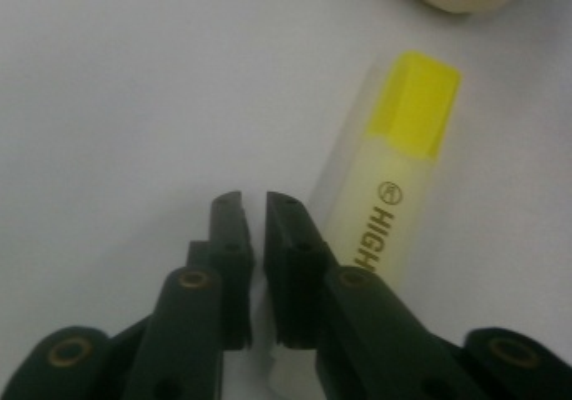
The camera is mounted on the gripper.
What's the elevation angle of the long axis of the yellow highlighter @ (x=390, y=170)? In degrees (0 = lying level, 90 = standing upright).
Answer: 2°
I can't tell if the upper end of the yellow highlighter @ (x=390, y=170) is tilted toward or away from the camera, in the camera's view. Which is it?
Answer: away
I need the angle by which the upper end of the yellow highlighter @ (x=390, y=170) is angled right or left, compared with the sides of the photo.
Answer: right by 20°
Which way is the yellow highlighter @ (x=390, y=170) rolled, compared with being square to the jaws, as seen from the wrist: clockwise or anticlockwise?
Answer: clockwise
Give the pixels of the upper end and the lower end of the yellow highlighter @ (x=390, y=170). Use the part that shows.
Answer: (x=431, y=54) and (x=353, y=273)
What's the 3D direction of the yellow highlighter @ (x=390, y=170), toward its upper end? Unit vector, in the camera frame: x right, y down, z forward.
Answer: x=0.37, y=-0.86, z=0.35
